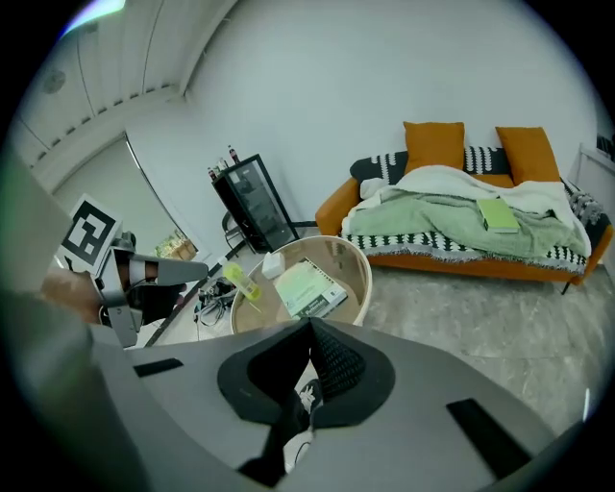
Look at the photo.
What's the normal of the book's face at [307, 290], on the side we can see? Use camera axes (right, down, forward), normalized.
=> [-0.39, -0.76, -0.53]
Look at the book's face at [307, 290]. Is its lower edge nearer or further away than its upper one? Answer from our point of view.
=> nearer
